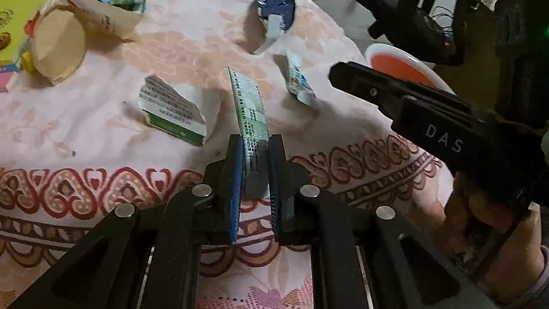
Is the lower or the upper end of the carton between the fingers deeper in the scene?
the upper end
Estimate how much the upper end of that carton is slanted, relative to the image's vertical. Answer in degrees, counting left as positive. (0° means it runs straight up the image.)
8
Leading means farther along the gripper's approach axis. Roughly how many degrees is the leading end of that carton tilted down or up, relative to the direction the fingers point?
38° up
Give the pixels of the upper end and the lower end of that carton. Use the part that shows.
<243, 66> and <262, 198>
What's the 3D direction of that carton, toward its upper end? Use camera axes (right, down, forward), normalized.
[-0.16, -0.94, 0.31]
